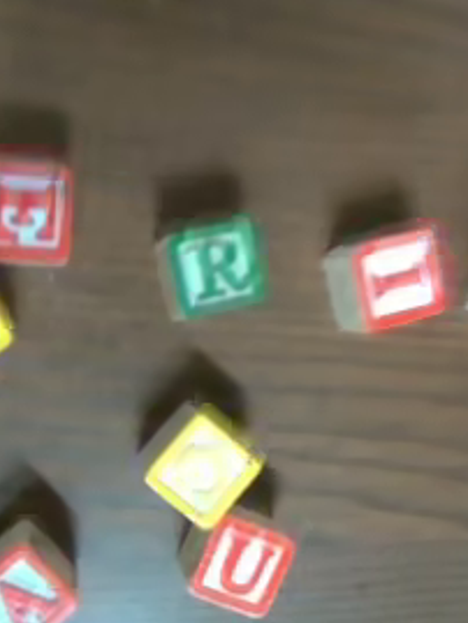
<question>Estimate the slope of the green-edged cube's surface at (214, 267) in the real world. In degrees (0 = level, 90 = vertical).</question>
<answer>1 degree.</answer>
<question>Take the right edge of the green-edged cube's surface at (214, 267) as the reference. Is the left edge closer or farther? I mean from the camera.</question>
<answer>Closer.</answer>
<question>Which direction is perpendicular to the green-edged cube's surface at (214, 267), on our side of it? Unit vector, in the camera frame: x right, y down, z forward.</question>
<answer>(0.25, 0.04, -0.97)</answer>
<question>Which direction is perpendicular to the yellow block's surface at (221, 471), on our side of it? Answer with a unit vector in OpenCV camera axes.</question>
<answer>(0.22, 0.03, -0.97)</answer>
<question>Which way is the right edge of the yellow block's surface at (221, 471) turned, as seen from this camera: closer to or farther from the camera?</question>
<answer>Farther from the camera.</answer>
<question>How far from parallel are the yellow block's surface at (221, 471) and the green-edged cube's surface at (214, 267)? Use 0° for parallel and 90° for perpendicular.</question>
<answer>1 degree.</answer>
